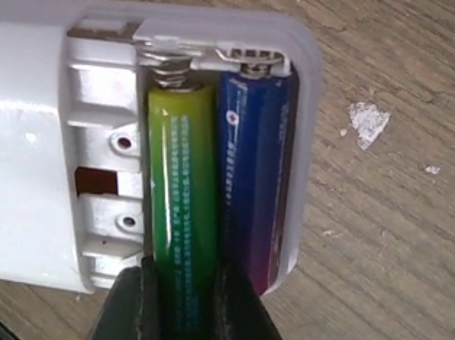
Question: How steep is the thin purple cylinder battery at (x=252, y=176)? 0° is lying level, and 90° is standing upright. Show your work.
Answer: Ends: upper (x=257, y=64); lower (x=247, y=293)
Axis, lower to upper (right, down, forward): x=0.02, y=-0.86, z=-0.51
Up: x=-0.37, y=0.35, z=-0.86
Result: 7 deg

